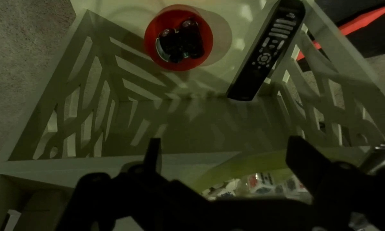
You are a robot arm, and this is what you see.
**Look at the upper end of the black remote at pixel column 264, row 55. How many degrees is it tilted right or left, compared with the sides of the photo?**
32° right

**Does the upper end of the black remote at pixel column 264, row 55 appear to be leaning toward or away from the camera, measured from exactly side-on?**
Toward the camera

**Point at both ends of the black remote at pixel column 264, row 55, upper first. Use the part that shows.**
column 299, row 0 and column 235, row 102

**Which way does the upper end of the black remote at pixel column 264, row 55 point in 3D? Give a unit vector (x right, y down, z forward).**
x=0.25, y=-0.58, z=-0.77

